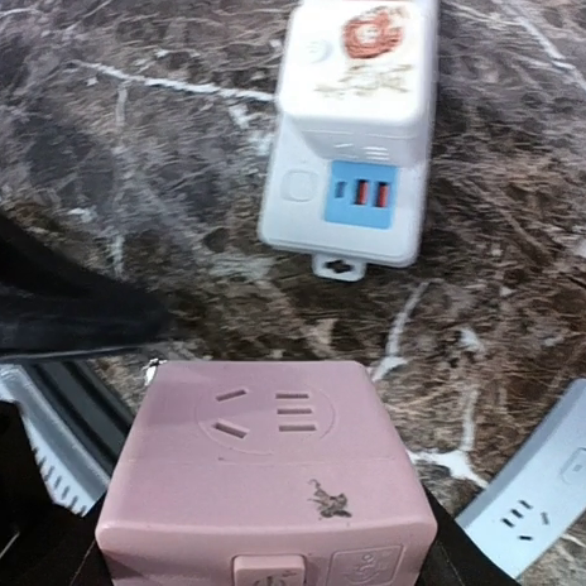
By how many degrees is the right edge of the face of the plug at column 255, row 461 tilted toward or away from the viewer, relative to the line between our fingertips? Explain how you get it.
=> Normal (right, down, forward): [0.04, -0.93, -0.35]
Line between the fingertips: [1.00, -0.01, 0.05]
Result: 2° away
